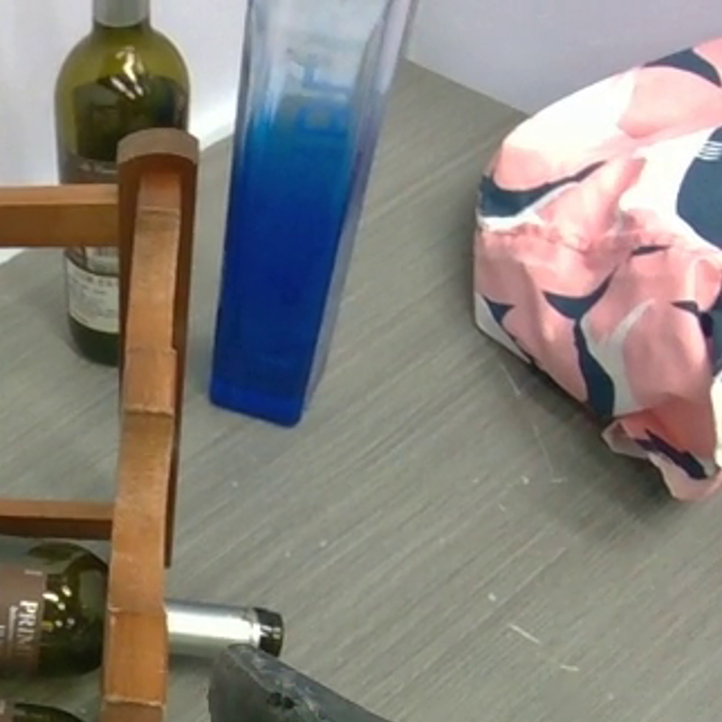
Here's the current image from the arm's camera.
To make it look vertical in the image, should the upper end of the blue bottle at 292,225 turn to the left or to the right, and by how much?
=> turn it 10 degrees left
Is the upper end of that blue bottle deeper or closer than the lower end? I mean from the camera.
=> closer
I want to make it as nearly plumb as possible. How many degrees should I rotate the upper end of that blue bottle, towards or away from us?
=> turn it 2 degrees towards us
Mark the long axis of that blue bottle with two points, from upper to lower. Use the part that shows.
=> 330,1 and 258,422
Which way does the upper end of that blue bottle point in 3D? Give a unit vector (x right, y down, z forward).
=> (0.17, -0.73, -0.67)
